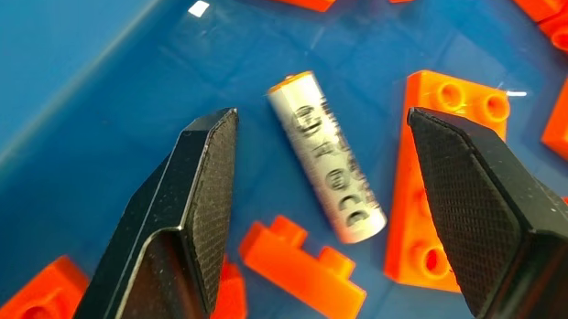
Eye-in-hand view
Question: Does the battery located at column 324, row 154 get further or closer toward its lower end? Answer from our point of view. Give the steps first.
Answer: Ends: lower column 364, row 240; upper column 288, row 76
Axis, upper to lower (right, down, forward): [0.41, 0.90, 0.12]
Result: Further

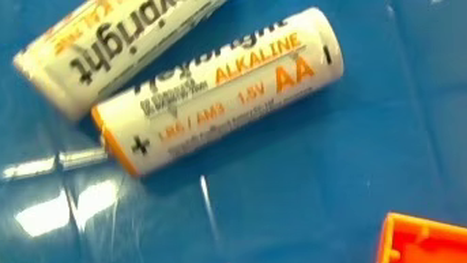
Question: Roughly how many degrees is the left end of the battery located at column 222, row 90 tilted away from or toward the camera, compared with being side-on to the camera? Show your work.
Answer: Ends: left column 107, row 148; right column 334, row 34
Axis, right to left (right, down, forward): [-0.88, 0.47, -0.08]
Result: Toward by 5°

